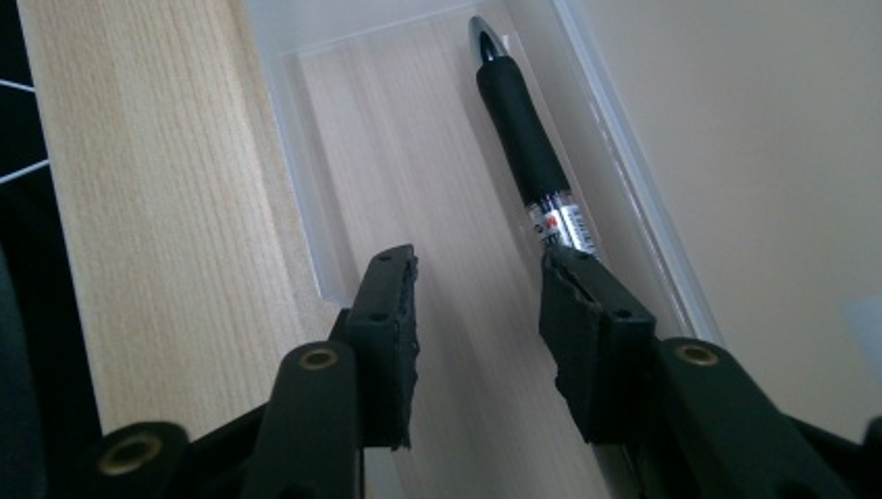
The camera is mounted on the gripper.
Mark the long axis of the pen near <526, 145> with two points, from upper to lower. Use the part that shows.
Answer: <473, 17> and <574, 264>
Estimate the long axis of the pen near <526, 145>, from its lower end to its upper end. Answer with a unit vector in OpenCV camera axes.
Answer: x=-0.31, y=-0.93, z=0.21
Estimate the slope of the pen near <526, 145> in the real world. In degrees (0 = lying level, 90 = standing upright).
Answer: 1°.
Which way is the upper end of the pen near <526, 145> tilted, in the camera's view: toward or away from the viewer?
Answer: Away from the viewer.
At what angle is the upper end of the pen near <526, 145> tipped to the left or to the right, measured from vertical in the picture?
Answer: 22° to the left.
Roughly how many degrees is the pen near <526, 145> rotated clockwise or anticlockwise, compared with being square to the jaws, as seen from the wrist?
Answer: 21° anticlockwise.
